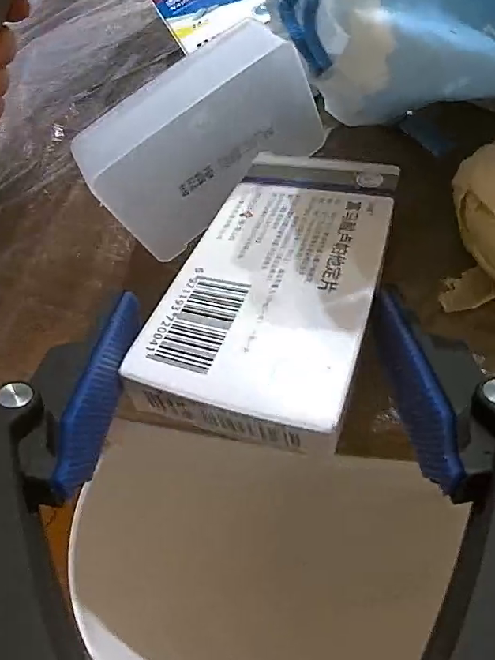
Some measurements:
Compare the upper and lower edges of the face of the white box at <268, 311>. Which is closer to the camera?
Lower.
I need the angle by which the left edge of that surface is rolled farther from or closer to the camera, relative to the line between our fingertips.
4 degrees farther.
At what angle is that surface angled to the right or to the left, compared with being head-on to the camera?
4 degrees left.
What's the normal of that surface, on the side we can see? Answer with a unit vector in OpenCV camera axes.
(-0.09, -0.48, -0.87)
